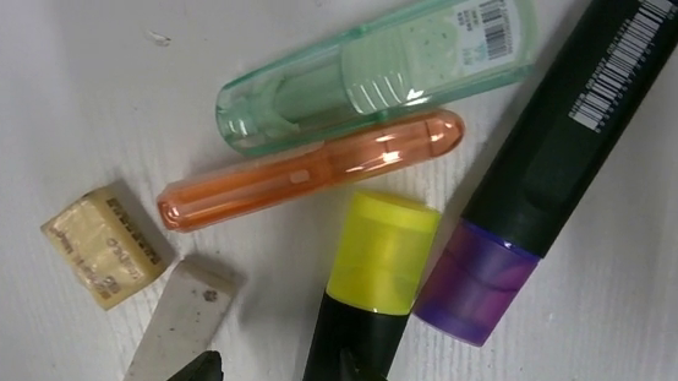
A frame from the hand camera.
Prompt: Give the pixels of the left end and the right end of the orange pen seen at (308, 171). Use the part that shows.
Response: (160, 214) and (463, 126)

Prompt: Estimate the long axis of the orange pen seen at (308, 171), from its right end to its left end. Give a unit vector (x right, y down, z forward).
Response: [-0.96, 0.26, -0.08]

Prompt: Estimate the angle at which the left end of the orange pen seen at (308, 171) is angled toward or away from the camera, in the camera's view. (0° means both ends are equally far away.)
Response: toward by 2 deg

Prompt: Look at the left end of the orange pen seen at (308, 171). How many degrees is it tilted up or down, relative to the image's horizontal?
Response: down by 16 deg

